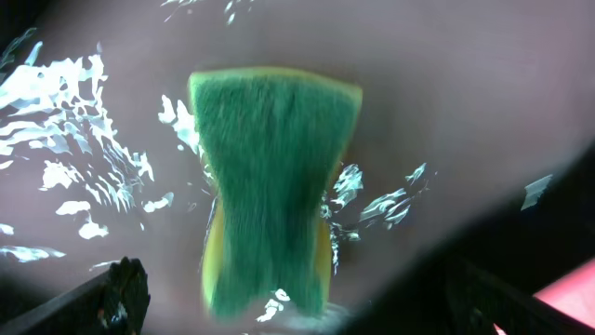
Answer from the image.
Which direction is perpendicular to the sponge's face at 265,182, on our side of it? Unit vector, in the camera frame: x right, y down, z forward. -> (0.09, 0.36, -0.93)
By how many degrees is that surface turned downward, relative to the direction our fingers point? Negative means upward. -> -5
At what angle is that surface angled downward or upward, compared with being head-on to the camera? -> downward by 24 deg
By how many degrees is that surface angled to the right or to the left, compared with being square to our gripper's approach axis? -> to the right by 6 deg
